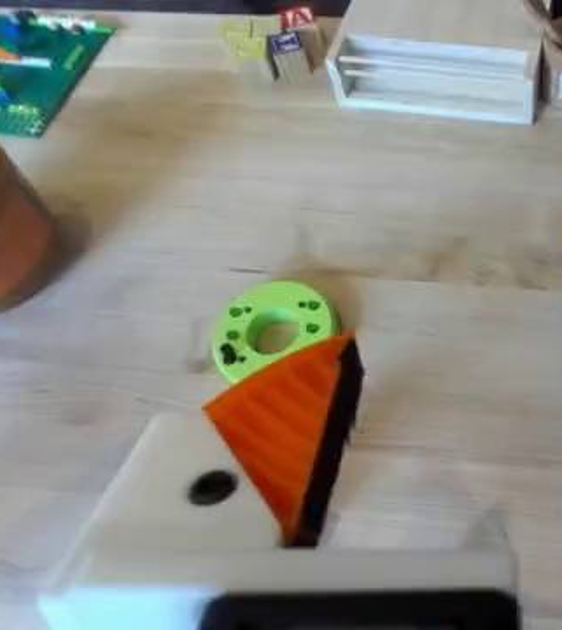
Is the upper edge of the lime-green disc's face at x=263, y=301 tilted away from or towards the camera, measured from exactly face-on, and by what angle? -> 32 degrees away
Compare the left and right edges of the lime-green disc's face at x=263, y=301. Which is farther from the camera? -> left
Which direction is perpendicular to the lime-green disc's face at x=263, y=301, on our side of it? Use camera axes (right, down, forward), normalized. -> (-0.30, -0.49, -0.82)
